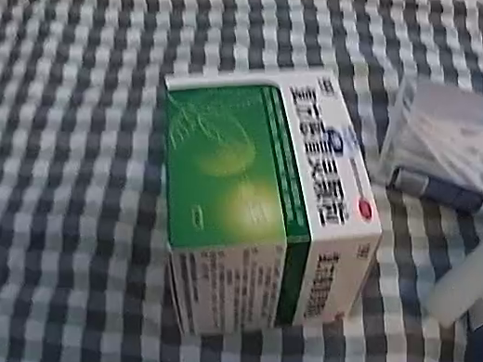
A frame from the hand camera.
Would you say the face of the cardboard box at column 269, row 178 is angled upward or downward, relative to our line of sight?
up
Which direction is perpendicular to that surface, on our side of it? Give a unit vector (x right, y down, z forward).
x=0.00, y=-0.61, z=-0.79
